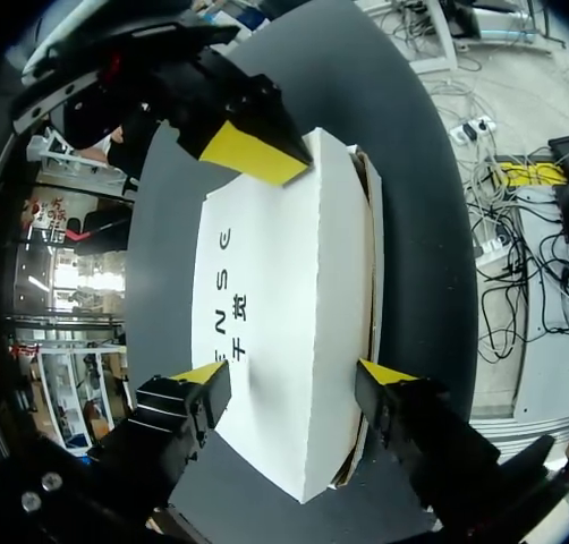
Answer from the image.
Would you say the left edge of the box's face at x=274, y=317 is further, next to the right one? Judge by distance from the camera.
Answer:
Yes.
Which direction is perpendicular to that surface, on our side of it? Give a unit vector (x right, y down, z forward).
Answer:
[-0.72, -0.09, -0.69]
